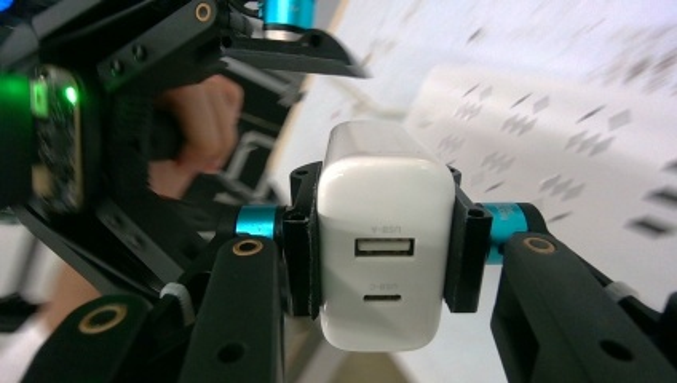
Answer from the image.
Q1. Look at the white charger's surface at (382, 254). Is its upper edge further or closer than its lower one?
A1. Closer.

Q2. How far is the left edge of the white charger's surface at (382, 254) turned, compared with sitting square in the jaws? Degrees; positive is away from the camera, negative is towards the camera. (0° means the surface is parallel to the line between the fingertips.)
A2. 2

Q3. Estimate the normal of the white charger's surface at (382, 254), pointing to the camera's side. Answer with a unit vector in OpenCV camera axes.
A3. (-0.04, 0.28, -0.96)

